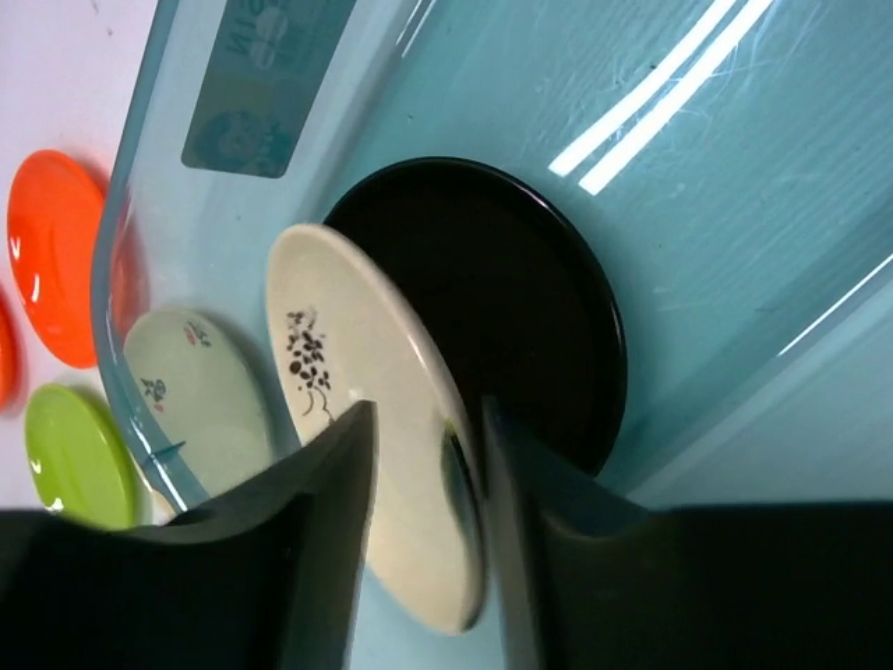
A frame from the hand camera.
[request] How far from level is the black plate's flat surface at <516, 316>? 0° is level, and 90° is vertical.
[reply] 1°
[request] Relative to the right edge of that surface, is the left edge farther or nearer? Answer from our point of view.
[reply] farther
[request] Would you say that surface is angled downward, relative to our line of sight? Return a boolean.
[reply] true
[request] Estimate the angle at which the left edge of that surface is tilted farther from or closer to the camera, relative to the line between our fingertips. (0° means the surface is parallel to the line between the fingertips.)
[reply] 30° farther
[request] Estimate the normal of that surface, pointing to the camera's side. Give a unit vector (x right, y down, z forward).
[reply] x=-0.50, y=0.17, z=-0.85
